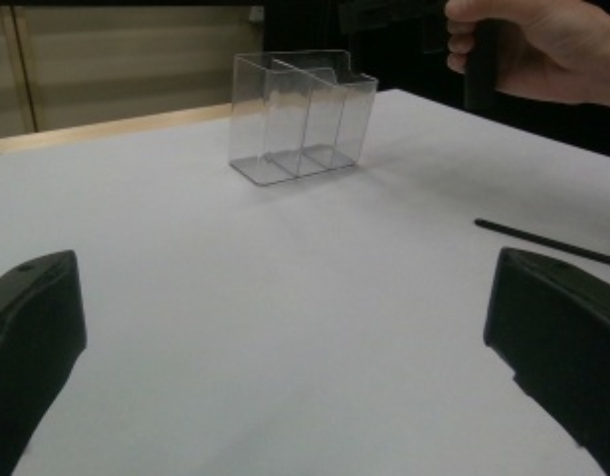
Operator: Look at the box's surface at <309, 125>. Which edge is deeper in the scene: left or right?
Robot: Right.
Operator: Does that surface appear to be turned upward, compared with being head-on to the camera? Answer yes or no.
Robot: No.
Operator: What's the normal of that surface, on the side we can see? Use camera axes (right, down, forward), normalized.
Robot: [0.60, 0.53, -0.60]
